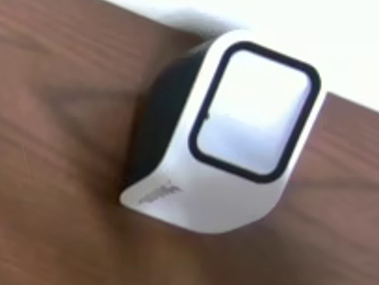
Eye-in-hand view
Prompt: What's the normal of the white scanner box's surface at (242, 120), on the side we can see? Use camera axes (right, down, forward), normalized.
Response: [0.53, -0.02, -0.85]

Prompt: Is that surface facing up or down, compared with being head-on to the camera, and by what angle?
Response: Up by 3°.

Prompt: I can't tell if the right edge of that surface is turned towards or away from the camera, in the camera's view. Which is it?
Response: Away.

